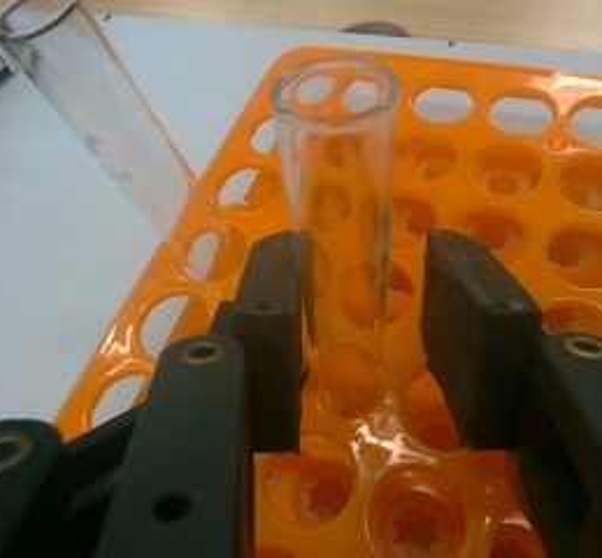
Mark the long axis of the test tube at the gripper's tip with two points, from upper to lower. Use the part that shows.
x=335, y=58 and x=349, y=415
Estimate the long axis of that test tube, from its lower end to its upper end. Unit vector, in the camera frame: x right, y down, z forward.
(-0.09, -0.64, -0.77)
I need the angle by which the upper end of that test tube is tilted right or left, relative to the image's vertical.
2 deg left.
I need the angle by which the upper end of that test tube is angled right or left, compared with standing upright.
6 deg right.
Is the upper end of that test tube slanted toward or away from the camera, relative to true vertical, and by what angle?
8 deg away.
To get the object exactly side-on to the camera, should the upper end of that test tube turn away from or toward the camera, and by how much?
Turn it 53 deg away from the camera.
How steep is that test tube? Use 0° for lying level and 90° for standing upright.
80 deg.
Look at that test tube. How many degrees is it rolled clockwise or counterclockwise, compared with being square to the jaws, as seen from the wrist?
4 deg counterclockwise.
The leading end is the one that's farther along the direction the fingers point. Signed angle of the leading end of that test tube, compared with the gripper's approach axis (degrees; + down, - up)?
57
